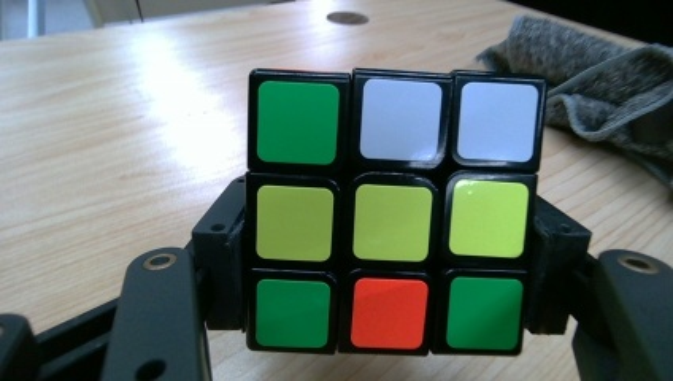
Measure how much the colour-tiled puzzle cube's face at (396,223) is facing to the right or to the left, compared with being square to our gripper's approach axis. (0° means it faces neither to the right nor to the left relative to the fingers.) 3° left.
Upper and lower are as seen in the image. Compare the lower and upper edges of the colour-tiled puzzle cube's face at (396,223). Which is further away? Lower.
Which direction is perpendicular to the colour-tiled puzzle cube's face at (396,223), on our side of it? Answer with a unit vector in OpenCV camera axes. [-0.04, 0.10, -0.99]
